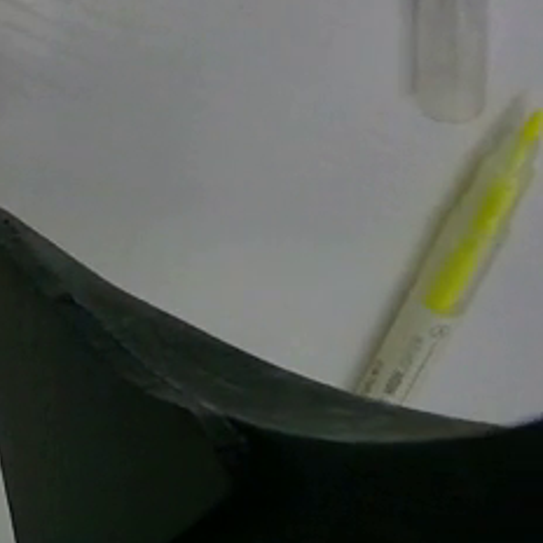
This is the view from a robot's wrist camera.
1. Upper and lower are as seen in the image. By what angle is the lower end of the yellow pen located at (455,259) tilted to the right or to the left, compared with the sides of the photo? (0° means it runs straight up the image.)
27 degrees to the left
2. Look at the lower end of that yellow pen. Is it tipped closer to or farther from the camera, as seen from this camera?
farther from the camera
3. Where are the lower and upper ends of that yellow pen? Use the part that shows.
(381,404) and (533,108)
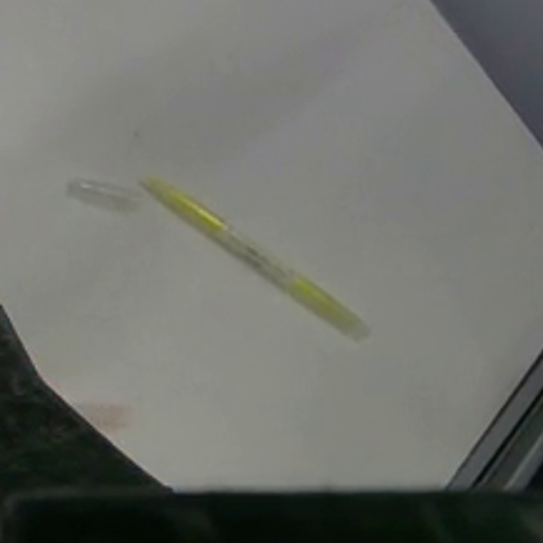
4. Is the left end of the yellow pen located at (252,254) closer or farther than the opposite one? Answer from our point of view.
closer
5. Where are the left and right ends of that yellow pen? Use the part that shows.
(143,177) and (367,335)
